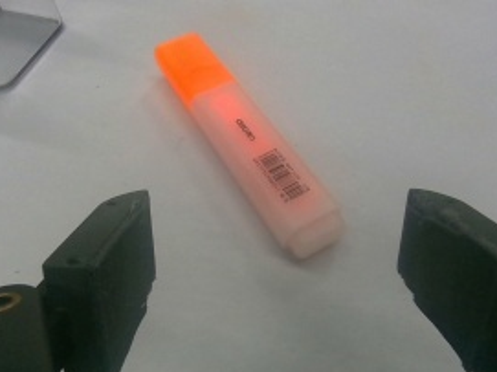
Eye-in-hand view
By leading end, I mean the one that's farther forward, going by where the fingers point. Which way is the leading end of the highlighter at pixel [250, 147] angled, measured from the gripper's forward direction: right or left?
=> left
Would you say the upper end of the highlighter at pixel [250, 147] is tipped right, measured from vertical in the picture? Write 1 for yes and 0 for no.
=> 0
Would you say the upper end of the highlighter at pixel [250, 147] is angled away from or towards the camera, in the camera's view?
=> away from the camera
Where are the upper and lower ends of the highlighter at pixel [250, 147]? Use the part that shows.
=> [168, 38] and [325, 248]
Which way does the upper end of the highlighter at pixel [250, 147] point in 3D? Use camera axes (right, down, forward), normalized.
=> (-0.50, -0.71, 0.49)
